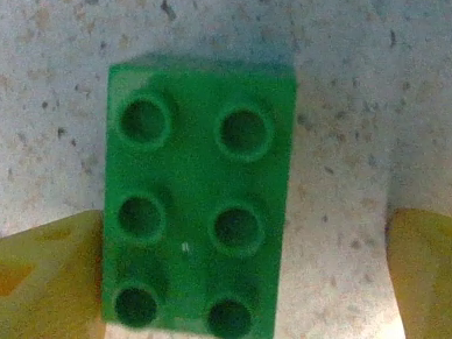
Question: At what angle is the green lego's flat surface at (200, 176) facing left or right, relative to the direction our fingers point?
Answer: 1 deg left

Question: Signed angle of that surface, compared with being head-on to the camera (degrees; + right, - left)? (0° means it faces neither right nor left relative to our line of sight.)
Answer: -8

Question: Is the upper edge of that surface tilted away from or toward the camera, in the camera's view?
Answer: Toward the camera

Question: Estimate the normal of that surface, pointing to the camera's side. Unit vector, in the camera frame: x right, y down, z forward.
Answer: x=-0.07, y=0.35, z=-0.93

